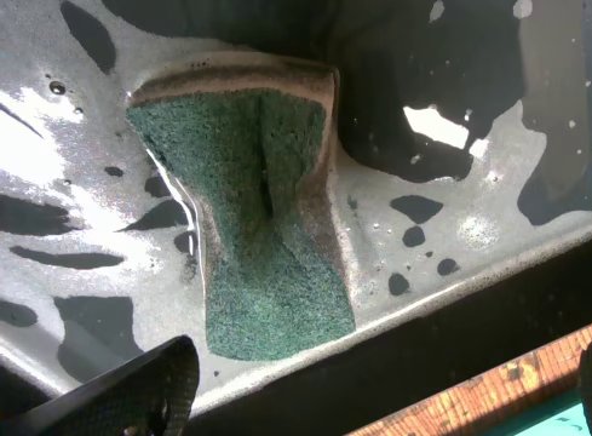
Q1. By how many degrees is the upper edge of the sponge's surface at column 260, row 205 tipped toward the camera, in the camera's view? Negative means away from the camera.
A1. 28

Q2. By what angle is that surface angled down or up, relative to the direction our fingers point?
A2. 5° down

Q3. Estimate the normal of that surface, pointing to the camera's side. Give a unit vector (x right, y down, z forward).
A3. [0.14, 0.49, -0.86]

